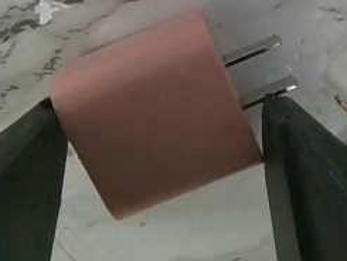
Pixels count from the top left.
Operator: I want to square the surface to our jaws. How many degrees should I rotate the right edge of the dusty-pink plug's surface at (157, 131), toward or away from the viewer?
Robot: Turn it 3° toward the viewer.
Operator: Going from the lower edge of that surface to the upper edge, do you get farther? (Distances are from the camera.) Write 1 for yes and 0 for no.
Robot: 0
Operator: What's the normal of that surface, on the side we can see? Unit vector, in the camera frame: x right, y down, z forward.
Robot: (0.01, 0.40, -0.92)
